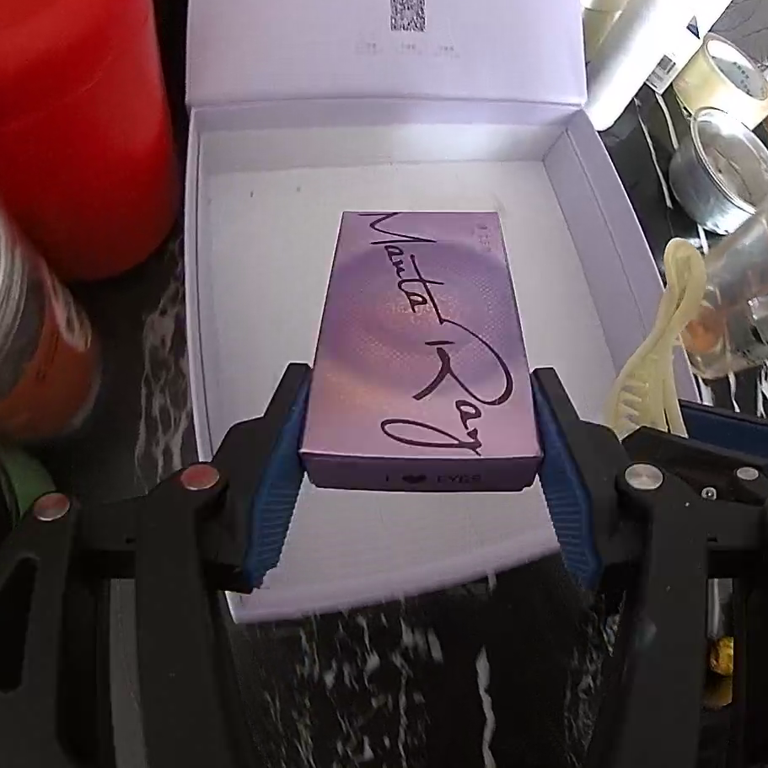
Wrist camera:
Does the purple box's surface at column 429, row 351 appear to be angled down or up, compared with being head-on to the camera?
Up.
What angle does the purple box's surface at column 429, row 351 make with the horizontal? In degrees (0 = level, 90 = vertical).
26 degrees.
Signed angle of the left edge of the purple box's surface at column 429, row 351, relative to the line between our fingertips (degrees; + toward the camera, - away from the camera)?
1
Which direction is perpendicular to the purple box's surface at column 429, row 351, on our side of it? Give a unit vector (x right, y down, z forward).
[-0.01, -0.58, -0.81]
